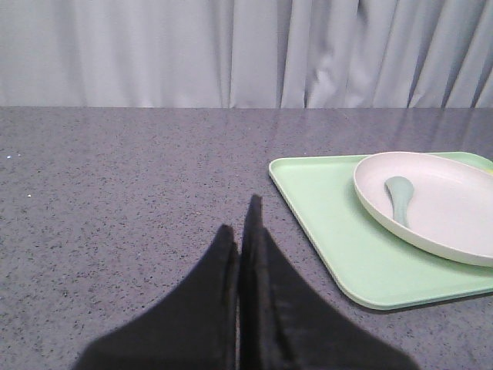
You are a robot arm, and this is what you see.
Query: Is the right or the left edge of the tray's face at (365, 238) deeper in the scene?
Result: Right.
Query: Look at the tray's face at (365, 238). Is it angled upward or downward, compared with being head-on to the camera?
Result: Up.
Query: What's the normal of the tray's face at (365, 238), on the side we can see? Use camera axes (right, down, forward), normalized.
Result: (0.11, -0.85, -0.52)
